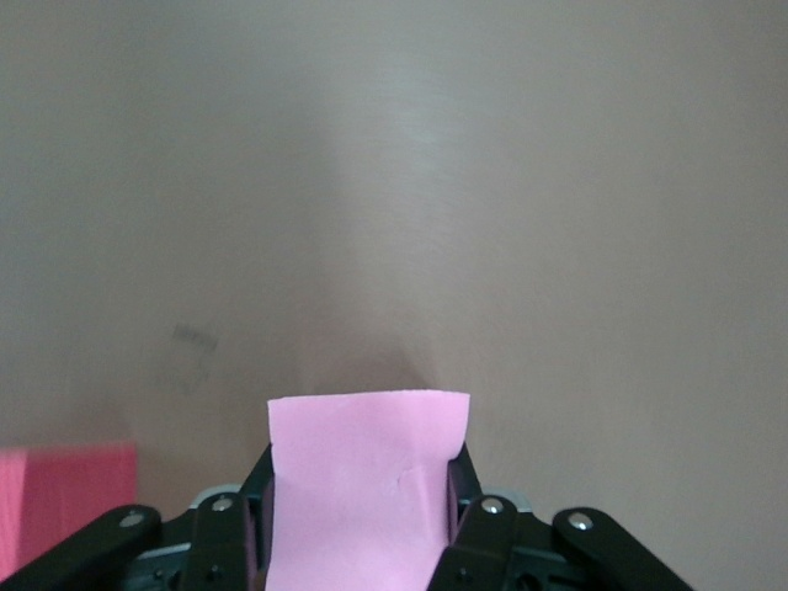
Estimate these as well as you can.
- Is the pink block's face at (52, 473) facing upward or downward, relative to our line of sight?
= Up.
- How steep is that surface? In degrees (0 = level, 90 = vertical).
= 90°.
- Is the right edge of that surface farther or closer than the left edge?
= Farther.
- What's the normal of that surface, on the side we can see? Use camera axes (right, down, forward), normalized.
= (0.98, -0.21, 0.05)
